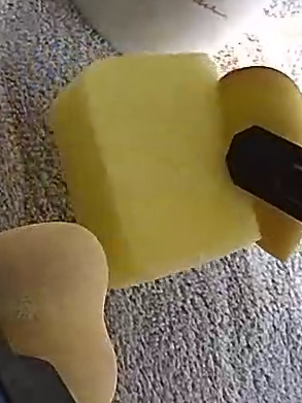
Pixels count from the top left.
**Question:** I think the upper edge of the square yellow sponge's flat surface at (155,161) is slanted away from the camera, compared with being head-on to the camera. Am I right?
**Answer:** yes

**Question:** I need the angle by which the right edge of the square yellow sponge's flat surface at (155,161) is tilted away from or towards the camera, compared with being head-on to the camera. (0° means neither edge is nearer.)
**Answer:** away from the camera by 32°

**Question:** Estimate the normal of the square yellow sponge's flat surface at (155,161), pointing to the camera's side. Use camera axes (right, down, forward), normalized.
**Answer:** [0.50, -0.28, -0.82]

